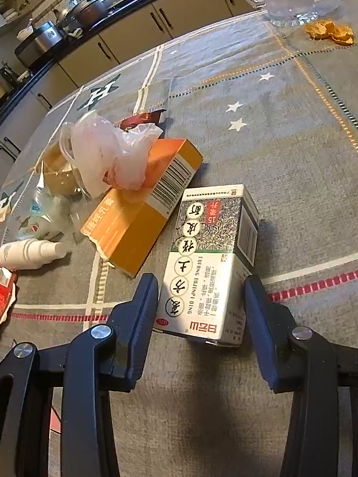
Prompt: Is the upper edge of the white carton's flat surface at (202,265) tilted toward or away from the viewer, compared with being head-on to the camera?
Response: away

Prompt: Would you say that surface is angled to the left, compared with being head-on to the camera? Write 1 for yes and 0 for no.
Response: 1

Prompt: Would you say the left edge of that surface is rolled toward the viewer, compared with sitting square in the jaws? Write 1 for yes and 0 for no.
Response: 0

